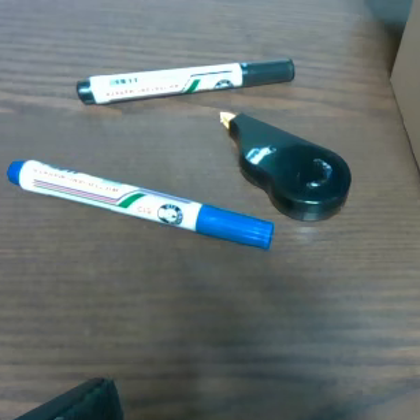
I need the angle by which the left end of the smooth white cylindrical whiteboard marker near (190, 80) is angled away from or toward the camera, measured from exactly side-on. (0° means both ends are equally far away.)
7° toward the camera
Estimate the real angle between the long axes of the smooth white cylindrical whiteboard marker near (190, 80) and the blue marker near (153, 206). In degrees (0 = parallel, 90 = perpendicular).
32°
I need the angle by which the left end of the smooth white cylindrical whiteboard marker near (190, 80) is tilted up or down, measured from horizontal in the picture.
6° down
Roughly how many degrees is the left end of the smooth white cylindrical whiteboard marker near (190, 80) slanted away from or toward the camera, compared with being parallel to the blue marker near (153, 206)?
26° toward the camera
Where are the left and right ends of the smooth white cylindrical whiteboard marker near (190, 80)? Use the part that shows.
(76, 92) and (294, 70)
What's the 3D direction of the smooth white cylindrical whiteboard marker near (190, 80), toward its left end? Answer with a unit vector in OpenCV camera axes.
(-0.97, 0.20, -0.11)
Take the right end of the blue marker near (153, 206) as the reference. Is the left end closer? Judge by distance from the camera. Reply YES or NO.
NO
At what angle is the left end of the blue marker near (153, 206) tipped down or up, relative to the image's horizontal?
14° up
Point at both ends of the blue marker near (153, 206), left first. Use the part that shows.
(8, 170) and (272, 236)
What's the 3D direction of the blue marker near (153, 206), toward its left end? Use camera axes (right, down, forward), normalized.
(-0.94, -0.23, 0.23)
